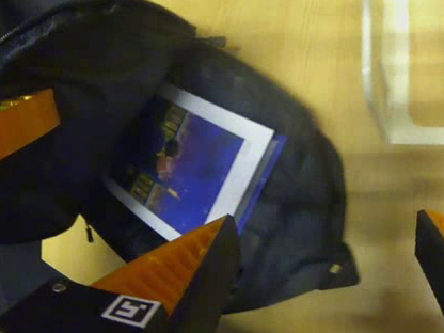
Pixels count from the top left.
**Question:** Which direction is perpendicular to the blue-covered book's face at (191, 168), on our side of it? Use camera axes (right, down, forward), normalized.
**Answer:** (-0.55, -0.05, -0.83)

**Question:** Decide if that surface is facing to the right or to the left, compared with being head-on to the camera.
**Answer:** To the left

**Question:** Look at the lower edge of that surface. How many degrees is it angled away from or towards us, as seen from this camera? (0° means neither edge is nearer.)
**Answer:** Towards us by 4°

